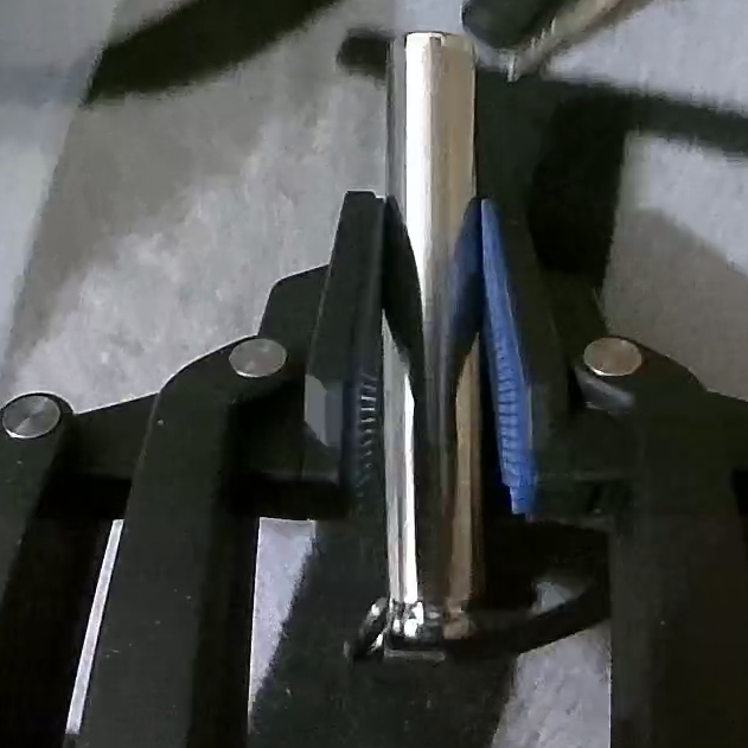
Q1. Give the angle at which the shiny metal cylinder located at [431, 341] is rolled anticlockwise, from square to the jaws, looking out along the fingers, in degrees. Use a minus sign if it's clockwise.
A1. 1

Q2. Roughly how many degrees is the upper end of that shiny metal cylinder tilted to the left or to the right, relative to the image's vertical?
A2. 0 deg

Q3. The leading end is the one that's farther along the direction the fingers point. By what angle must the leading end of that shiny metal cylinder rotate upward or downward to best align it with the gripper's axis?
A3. turn it 52 deg down

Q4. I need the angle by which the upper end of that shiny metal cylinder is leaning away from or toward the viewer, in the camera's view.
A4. 0 deg

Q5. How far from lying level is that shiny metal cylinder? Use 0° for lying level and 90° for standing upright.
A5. 16 deg

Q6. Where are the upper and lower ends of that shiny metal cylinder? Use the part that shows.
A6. [428, 33] and [433, 643]

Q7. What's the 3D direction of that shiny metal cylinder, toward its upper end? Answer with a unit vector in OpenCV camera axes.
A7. [0.00, -1.00, -0.05]

